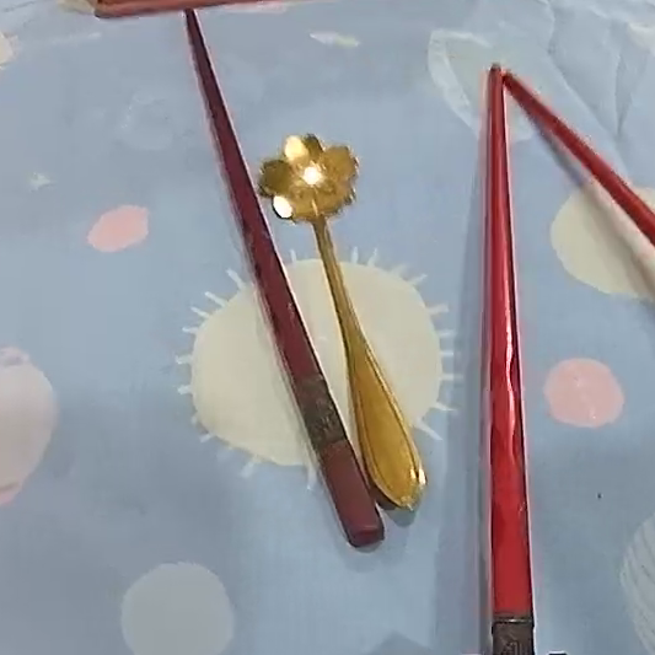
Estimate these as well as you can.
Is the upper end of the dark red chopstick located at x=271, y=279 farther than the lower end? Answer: yes
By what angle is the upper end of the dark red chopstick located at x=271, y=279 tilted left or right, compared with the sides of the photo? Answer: 19 deg left
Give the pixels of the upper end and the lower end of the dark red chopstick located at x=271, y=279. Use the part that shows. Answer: x=188, y=11 and x=370, y=546
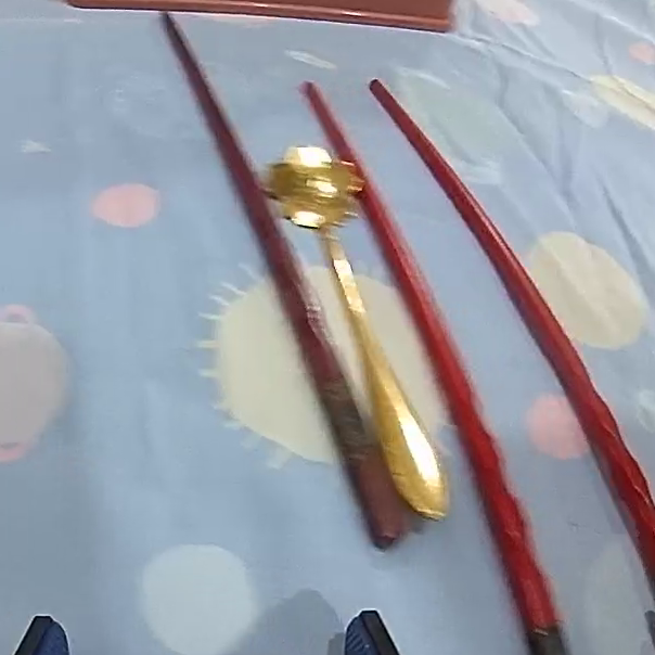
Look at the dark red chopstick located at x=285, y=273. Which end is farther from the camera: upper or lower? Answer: upper
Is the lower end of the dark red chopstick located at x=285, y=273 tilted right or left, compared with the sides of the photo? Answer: right
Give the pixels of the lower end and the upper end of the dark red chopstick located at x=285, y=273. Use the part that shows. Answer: x=391, y=544 and x=162, y=12
